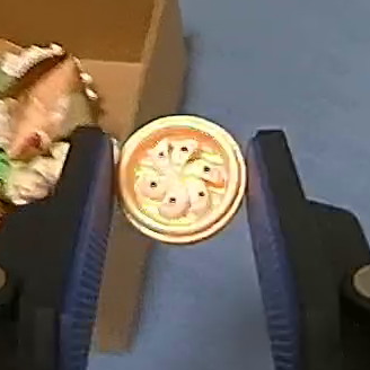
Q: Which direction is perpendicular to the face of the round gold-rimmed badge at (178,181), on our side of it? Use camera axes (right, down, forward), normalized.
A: [-0.10, -0.26, -0.96]
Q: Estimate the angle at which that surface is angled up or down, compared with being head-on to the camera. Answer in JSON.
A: {"direction": "up", "degrees": 15}
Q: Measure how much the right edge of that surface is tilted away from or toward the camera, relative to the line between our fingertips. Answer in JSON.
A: {"direction": "toward", "degrees": 7}
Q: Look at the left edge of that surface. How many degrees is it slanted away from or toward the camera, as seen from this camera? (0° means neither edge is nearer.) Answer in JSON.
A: {"direction": "away", "degrees": 6}
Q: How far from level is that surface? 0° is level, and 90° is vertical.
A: 18°.
